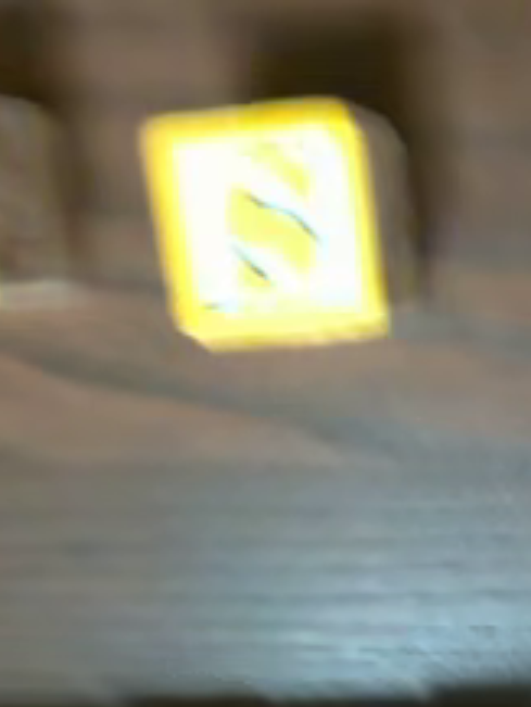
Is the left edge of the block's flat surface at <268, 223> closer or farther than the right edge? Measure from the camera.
farther
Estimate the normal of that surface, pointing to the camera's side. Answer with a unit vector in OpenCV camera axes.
(-0.31, 0.11, -0.94)
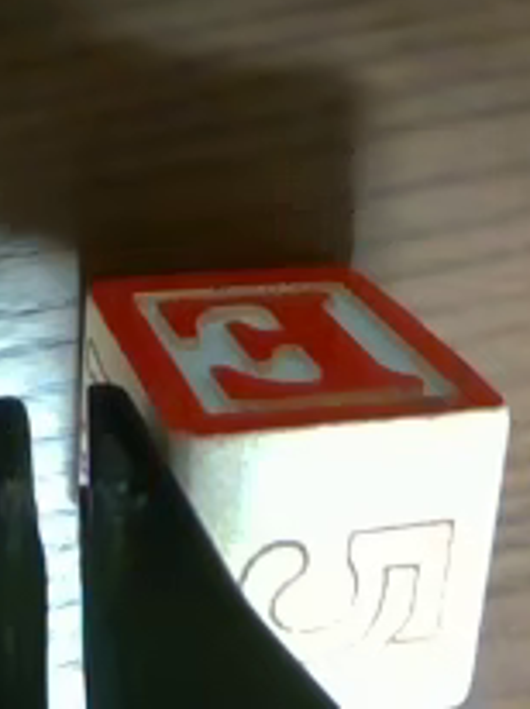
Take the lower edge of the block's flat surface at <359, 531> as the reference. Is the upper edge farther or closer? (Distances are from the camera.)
closer
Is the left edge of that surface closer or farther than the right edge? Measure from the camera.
closer
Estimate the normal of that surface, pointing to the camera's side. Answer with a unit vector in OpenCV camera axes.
(0.38, 0.43, -0.82)
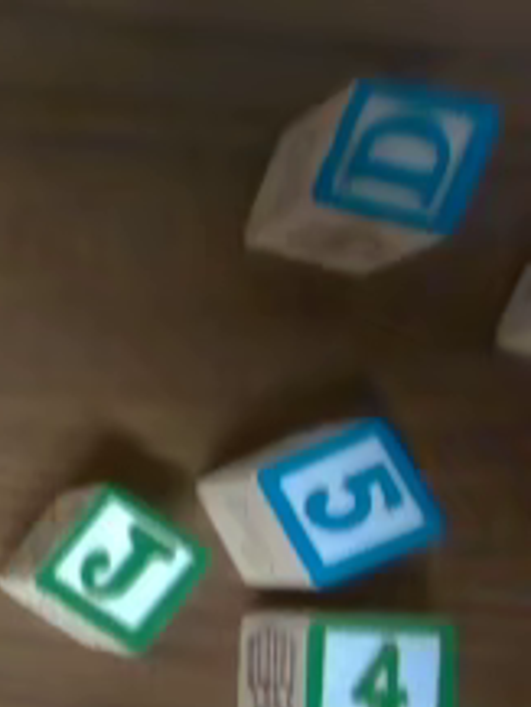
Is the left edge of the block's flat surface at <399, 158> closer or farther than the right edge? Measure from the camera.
closer
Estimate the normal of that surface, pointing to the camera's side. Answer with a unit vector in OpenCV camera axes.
(0.42, -0.17, -0.89)
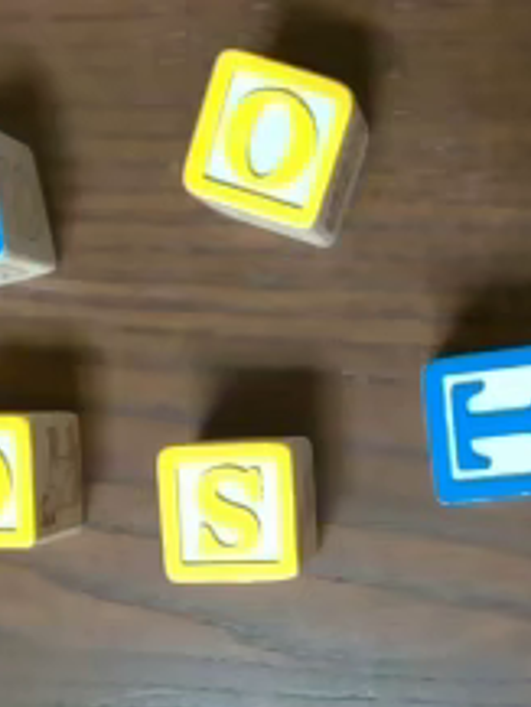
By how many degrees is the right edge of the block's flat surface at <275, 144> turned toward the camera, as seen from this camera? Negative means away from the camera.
11
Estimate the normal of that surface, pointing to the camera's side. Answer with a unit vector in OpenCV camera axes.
(-0.19, -0.04, -0.98)
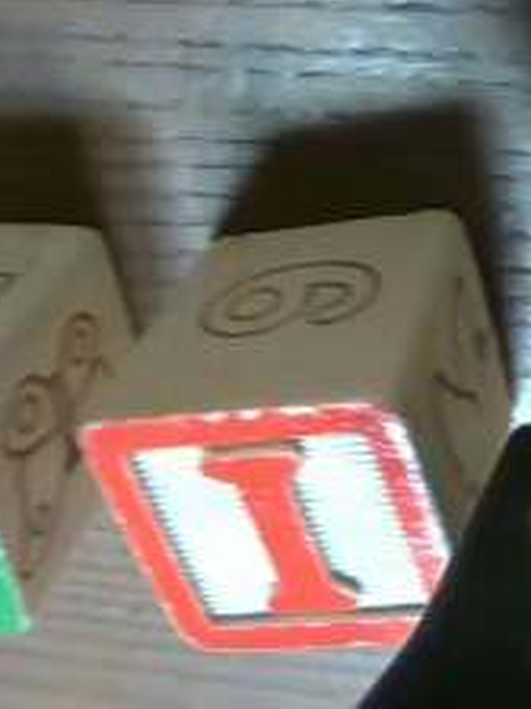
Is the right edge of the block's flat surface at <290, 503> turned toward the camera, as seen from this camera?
yes
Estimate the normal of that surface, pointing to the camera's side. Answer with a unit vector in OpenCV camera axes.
(-0.26, 0.61, -0.75)
